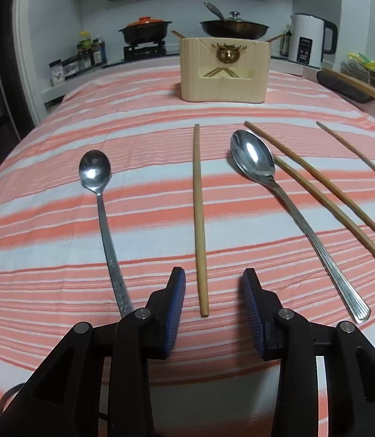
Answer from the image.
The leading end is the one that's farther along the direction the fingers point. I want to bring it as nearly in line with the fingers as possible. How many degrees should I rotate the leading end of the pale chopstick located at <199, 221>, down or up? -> Turn it down by 36 degrees.
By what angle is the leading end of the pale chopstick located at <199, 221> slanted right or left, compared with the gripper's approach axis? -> Left by 5 degrees.
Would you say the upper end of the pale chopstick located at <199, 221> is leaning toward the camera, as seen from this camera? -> Nope.
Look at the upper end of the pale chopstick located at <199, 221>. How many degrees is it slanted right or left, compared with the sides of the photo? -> Left by 3 degrees.
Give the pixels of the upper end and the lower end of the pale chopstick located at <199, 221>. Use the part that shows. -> <195, 124> and <204, 317>
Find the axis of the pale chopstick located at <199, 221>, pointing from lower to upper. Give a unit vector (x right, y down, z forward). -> (0.00, -0.76, 0.65)
